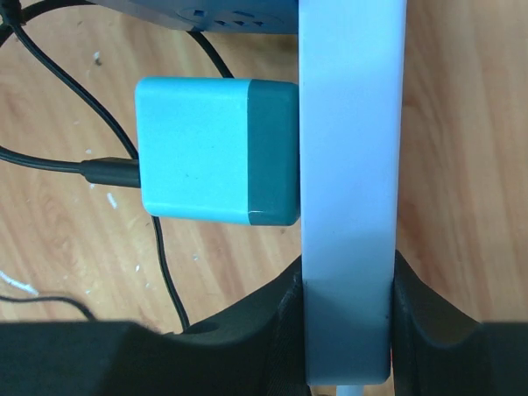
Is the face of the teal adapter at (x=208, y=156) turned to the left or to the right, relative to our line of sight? To the left.
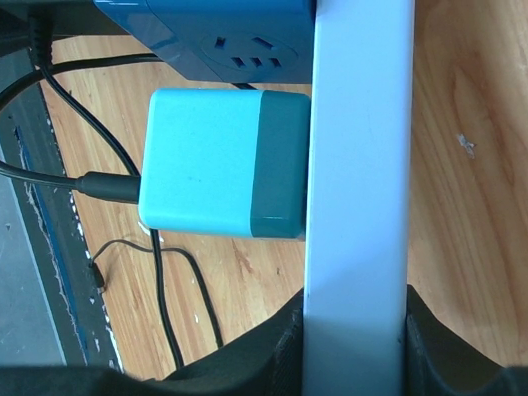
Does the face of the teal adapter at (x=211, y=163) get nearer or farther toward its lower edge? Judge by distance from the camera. Nearer.
